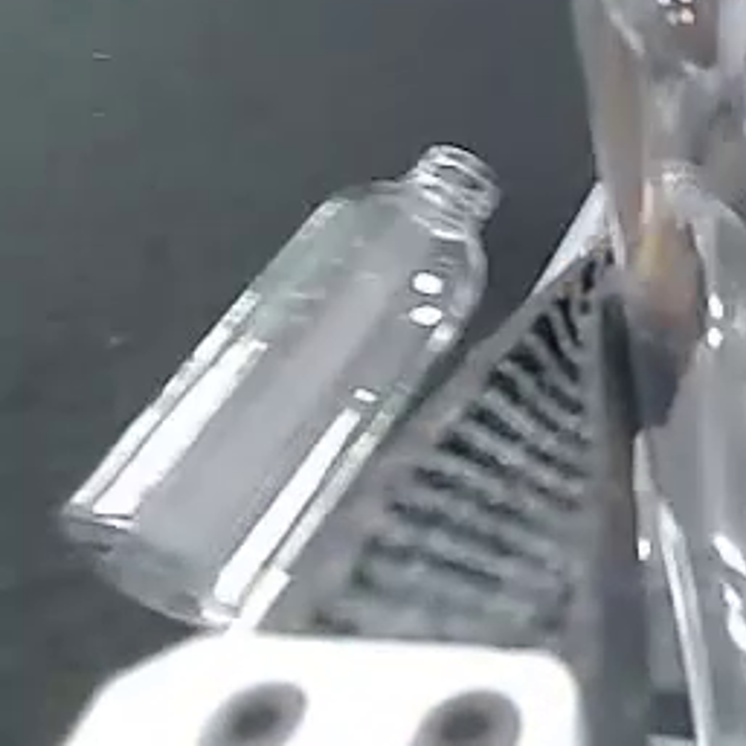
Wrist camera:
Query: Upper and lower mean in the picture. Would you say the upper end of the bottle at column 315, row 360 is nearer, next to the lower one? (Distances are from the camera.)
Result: No
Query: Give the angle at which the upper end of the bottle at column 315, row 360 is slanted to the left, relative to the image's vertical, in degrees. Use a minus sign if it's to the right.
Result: -39
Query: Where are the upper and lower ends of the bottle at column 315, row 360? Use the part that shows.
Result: column 478, row 158 and column 129, row 594
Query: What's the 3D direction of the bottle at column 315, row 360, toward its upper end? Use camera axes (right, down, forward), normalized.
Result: x=0.53, y=-0.76, z=0.39
